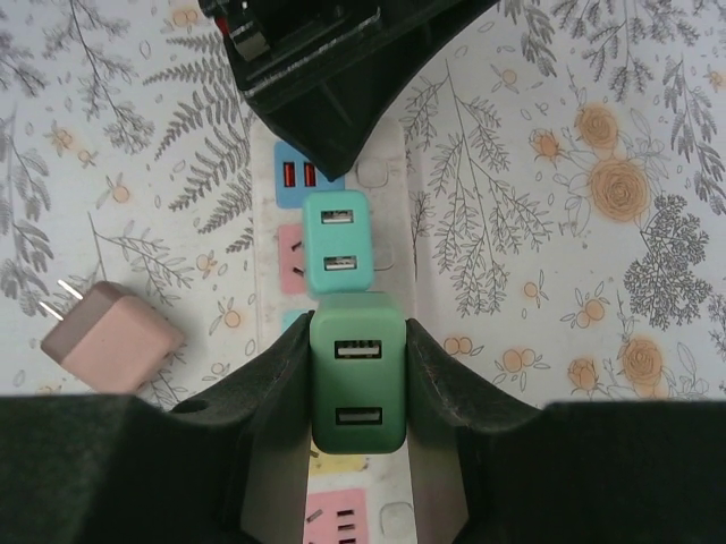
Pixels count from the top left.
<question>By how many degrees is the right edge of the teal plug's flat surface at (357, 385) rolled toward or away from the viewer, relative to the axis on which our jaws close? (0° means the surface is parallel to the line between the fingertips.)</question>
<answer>away from the viewer by 1°</answer>
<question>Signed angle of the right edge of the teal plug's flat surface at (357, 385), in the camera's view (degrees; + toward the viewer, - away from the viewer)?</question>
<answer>0</answer>
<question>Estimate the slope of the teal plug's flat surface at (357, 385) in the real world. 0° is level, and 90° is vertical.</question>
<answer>10°</answer>
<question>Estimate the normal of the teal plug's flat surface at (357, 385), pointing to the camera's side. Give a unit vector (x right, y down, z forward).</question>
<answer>(0.01, 0.02, -1.00)</answer>
